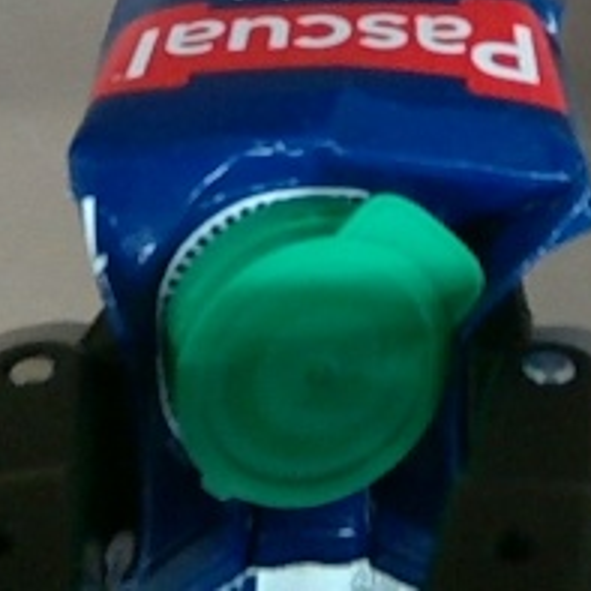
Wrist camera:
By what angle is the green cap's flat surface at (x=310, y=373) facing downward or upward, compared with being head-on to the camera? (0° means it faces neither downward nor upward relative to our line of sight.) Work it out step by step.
Normal (right, down, forward): [0.05, 0.41, -0.91]
Result: 28 degrees downward
